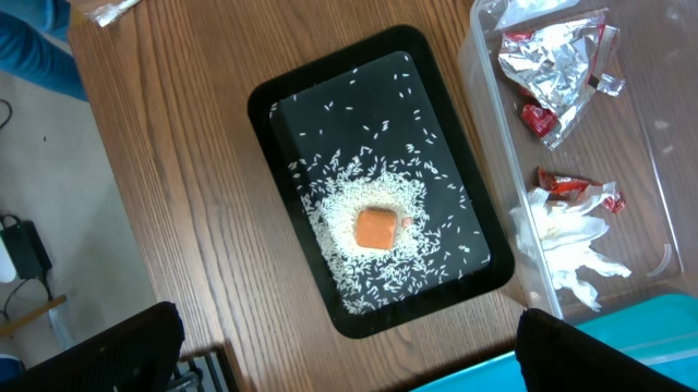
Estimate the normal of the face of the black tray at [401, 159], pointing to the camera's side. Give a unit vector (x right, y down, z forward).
(-0.08, 0.03, -1.00)
